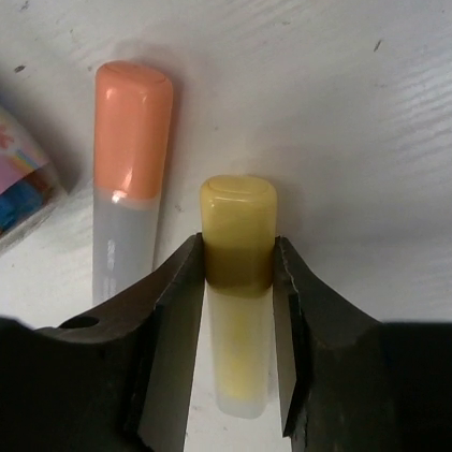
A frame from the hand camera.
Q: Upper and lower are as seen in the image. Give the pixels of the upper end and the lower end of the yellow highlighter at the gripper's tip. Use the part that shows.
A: x=239, y=176 and x=242, y=418
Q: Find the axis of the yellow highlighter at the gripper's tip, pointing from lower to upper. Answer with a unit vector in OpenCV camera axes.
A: [-0.03, -0.83, -0.56]
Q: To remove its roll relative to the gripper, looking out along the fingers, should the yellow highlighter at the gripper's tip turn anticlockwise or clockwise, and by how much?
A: 0 degrees
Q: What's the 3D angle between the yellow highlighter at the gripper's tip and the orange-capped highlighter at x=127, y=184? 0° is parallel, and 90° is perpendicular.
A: 14 degrees
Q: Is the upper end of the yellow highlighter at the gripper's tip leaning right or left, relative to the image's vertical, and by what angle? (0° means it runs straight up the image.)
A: Left by 1 degree
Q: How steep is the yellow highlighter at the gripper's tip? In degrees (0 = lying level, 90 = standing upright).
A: 2 degrees
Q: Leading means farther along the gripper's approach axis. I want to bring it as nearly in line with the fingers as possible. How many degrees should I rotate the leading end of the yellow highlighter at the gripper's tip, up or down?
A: Turn it down by 70 degrees
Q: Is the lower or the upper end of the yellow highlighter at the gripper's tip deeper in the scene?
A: Lower
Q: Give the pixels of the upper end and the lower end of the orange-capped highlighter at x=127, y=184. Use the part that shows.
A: x=136, y=63 and x=118, y=305
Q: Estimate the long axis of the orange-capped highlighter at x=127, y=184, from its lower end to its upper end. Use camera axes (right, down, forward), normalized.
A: [0.19, -0.76, -0.63]
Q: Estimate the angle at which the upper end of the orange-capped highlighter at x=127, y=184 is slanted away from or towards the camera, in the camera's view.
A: Towards by 39 degrees
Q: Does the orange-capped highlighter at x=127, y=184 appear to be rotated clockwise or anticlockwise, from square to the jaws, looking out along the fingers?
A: Clockwise
